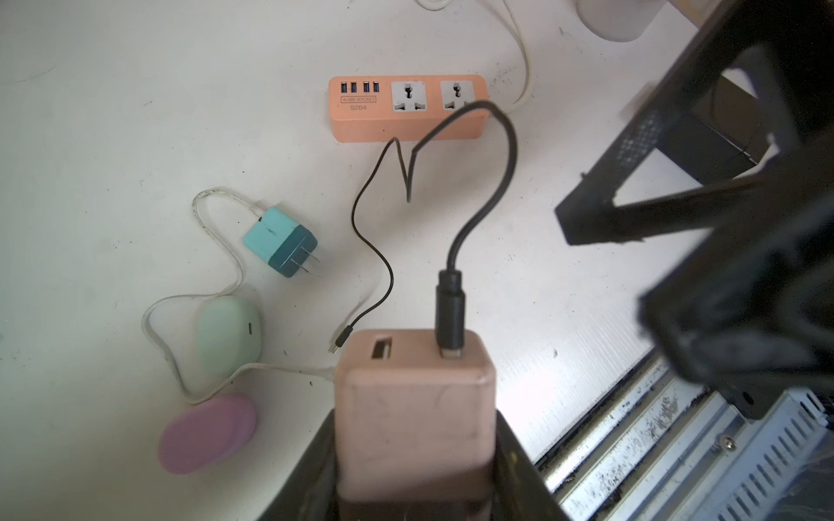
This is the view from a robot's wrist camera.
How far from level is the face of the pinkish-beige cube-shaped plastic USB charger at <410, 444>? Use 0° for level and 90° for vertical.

22°.

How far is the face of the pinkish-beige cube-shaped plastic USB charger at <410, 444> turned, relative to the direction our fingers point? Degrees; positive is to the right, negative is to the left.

1

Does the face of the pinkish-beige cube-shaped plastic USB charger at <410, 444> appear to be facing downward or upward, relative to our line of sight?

Downward.

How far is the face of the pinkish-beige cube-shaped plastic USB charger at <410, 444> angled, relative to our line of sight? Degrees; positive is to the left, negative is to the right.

-1

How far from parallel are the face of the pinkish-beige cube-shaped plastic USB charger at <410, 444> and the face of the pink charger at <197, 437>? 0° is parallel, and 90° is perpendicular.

21°.

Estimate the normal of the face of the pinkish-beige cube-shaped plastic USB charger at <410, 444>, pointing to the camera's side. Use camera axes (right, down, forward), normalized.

[0.03, 0.10, -0.99]

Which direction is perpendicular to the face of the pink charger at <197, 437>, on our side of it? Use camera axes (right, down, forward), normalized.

[0.11, -0.24, -0.96]

